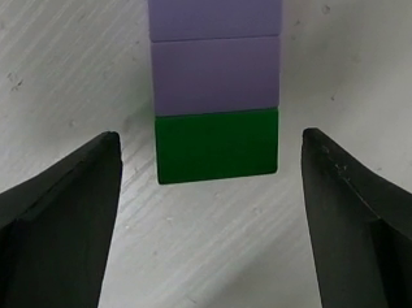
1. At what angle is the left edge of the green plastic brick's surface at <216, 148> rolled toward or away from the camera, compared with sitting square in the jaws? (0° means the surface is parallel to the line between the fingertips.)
10° toward
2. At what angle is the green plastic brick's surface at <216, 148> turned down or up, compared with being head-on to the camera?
27° down
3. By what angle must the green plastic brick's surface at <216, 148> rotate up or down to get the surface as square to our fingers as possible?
turn it 30° down
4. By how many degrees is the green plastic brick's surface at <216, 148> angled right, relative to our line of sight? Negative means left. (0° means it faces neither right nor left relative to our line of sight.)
10
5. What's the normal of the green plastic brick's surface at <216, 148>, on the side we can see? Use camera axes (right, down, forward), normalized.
x=0.14, y=0.46, z=-0.88
